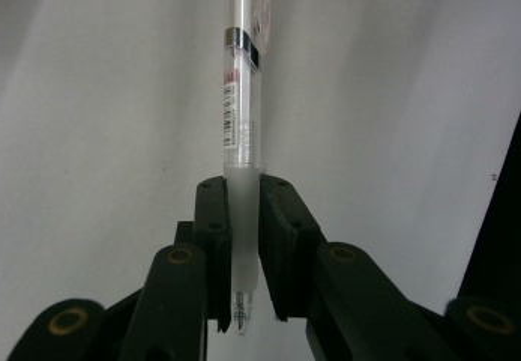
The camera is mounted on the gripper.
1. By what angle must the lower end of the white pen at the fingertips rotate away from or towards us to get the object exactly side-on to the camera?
Turn it 2 deg towards us.
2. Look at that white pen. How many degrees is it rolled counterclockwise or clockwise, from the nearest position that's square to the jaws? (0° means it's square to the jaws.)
1 deg counterclockwise.
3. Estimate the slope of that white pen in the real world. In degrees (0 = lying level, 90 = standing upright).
6 deg.
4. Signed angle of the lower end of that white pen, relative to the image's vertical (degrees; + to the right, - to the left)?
1
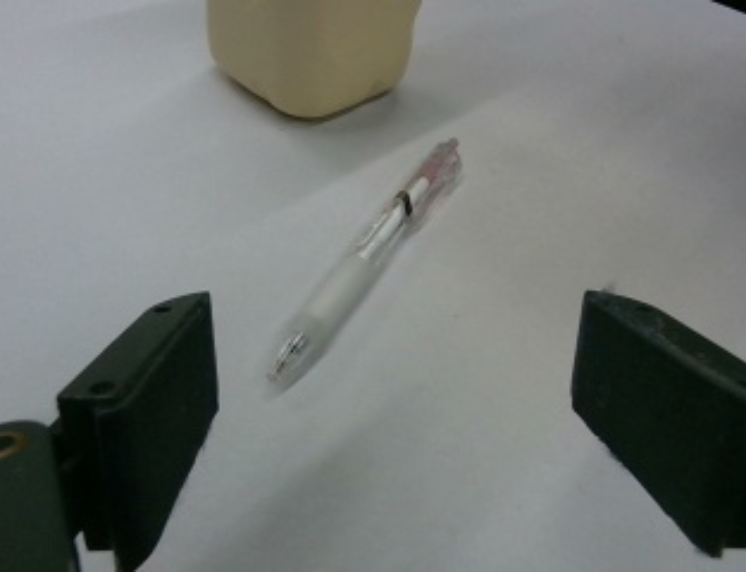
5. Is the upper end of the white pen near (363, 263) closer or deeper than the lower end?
Deeper.
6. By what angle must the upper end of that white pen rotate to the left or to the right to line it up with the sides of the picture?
Turn it 38 deg to the left.
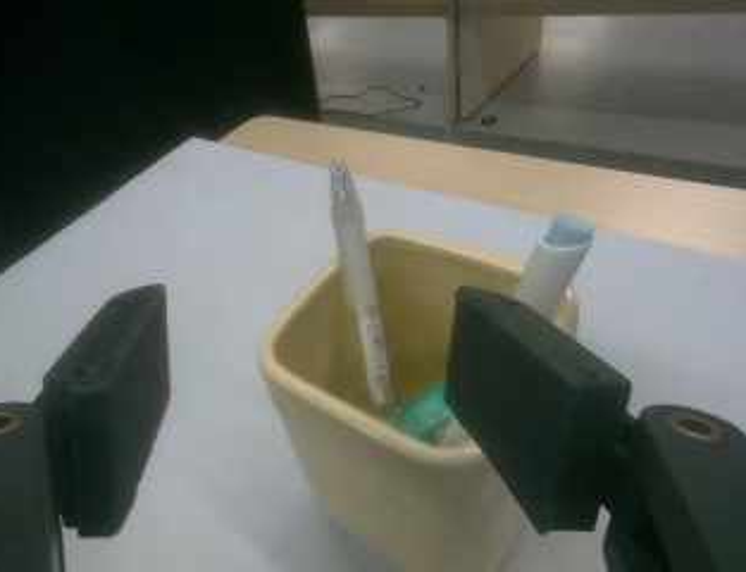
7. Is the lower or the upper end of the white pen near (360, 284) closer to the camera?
The upper end.
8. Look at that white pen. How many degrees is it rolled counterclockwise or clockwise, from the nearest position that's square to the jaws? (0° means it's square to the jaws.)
13 deg counterclockwise.
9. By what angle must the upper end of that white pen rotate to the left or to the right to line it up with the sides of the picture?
Turn it 11 deg to the right.
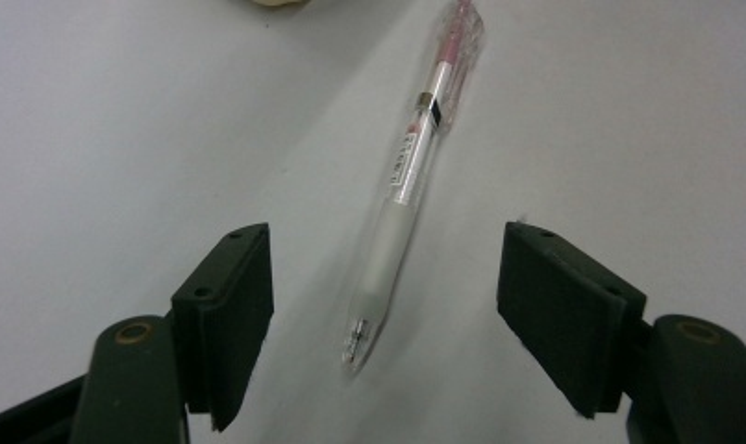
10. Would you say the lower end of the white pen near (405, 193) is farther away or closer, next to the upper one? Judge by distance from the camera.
Closer.
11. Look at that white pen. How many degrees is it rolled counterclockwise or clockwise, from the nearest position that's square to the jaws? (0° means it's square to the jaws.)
22 deg clockwise.
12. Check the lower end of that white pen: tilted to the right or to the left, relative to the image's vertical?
To the left.
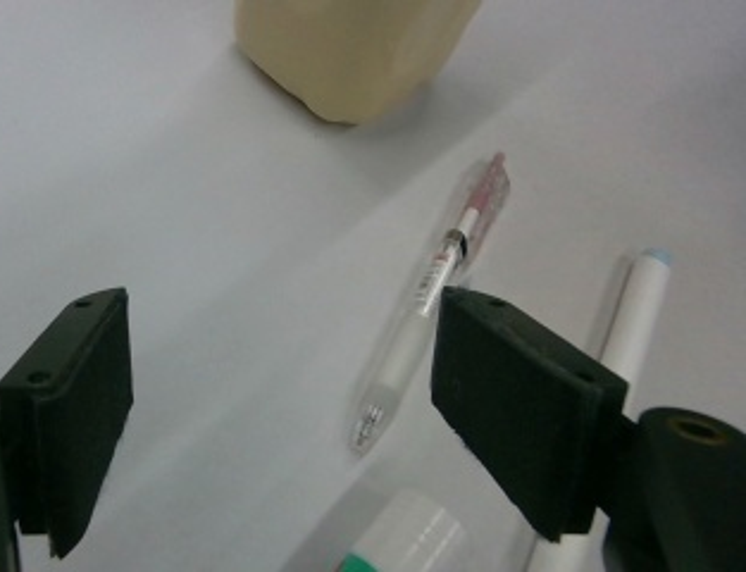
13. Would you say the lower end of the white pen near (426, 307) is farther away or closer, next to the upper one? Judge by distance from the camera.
Closer.
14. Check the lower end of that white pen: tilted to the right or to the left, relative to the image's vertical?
To the left.
